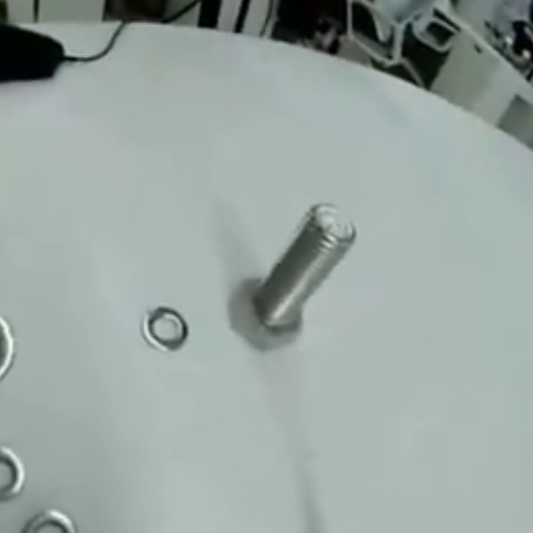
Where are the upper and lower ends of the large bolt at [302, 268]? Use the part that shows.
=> [339, 212] and [261, 324]
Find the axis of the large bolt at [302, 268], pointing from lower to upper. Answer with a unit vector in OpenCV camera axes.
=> (0.40, -0.61, -0.68)
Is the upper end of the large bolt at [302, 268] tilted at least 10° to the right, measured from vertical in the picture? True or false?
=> True
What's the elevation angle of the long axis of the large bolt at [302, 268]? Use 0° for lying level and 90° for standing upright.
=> 88°
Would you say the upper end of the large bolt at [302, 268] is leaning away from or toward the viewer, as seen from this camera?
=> Toward
